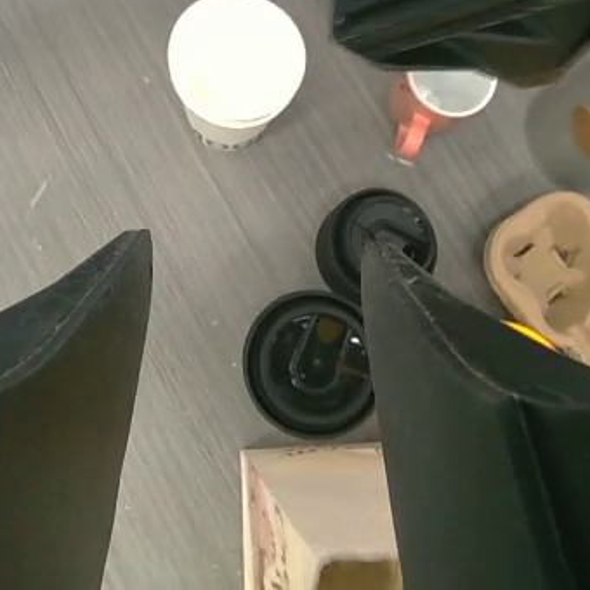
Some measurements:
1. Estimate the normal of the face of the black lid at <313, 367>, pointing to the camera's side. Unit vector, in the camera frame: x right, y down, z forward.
[0.12, -0.11, -0.99]
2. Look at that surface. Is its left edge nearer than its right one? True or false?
true
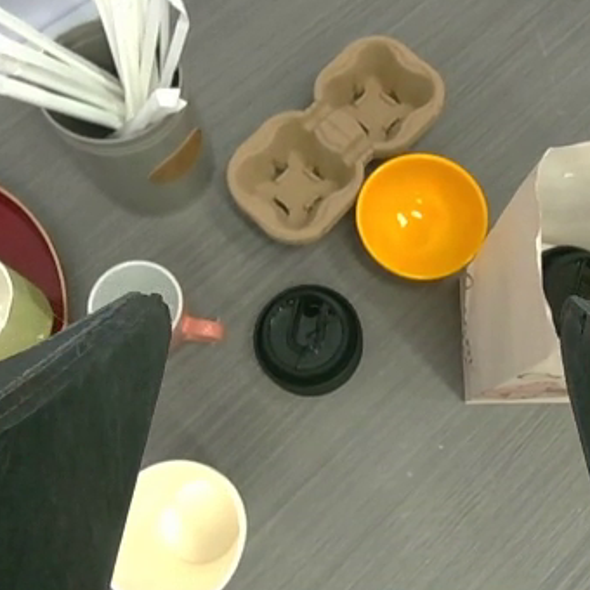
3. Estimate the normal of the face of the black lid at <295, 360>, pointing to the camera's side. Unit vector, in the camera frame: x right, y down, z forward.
[-0.14, -0.28, -0.95]
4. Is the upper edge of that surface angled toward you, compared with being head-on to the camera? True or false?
false
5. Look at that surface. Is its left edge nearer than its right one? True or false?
false
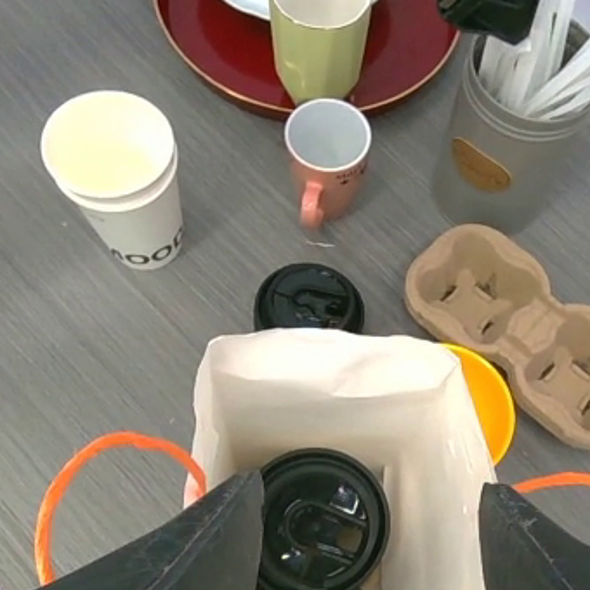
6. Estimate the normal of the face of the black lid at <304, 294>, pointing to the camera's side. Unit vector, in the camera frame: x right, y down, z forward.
[0.05, -0.52, -0.85]
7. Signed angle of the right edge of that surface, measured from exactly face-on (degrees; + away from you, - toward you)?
4
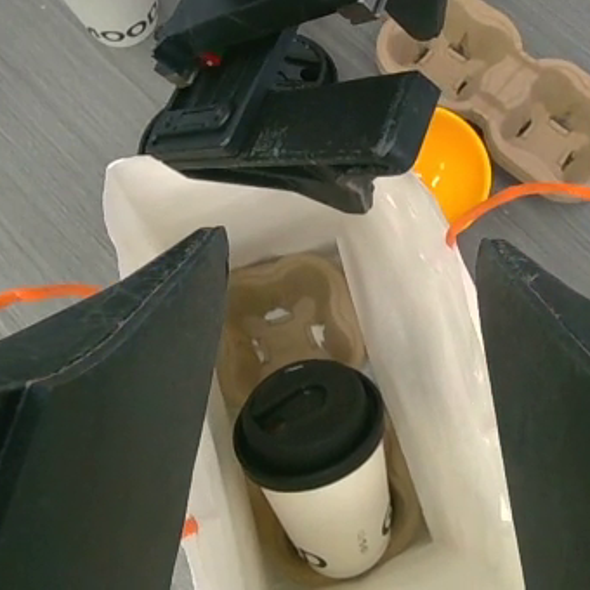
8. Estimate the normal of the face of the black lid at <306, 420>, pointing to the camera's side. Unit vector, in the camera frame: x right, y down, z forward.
[-0.18, -0.77, -0.61]
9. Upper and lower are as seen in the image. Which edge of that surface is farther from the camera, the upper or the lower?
the upper edge
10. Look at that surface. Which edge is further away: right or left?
the left edge
